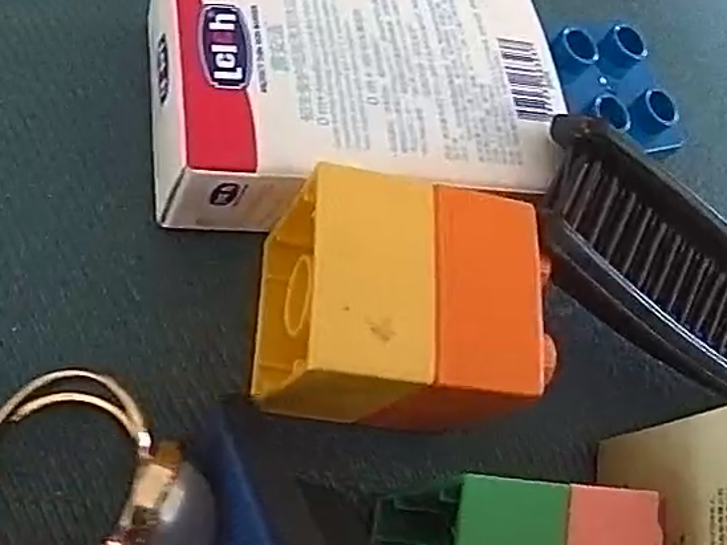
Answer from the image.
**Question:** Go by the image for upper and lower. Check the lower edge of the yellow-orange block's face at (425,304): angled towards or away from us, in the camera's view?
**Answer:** towards

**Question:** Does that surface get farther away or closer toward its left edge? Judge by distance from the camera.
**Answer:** closer

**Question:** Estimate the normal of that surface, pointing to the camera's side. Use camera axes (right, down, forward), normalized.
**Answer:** x=0.38, y=-0.34, z=-0.86

